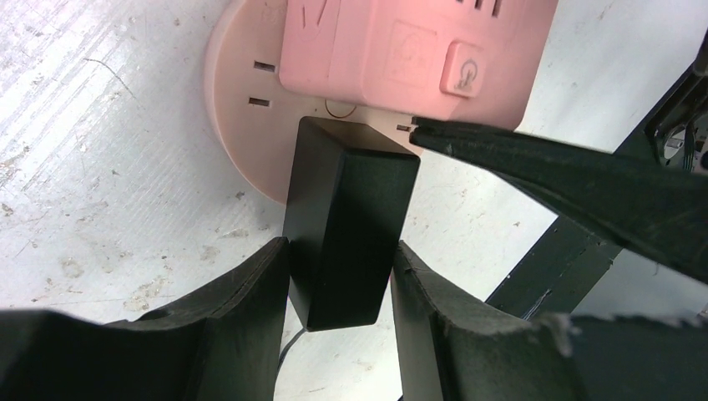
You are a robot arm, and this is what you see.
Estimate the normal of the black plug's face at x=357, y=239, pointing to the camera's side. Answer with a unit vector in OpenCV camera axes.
x=0.33, y=0.40, z=-0.85
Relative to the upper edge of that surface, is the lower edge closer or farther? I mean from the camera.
farther
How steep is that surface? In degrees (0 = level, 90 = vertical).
7 degrees
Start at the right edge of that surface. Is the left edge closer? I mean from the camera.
yes
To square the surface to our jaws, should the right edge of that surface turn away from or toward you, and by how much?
turn it 20 degrees toward me
